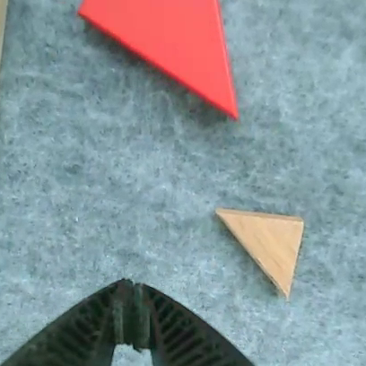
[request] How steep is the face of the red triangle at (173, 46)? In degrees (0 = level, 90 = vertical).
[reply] 3 degrees
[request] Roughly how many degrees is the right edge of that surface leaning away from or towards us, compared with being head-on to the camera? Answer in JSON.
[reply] {"direction": "towards", "degrees": 2}
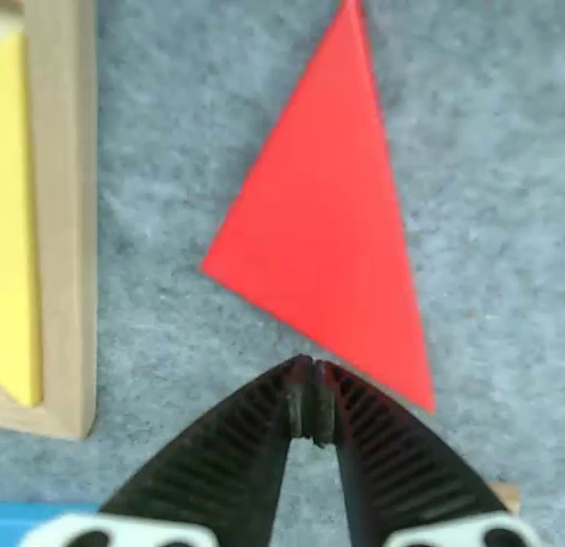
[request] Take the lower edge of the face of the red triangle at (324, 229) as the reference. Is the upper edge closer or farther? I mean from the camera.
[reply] closer
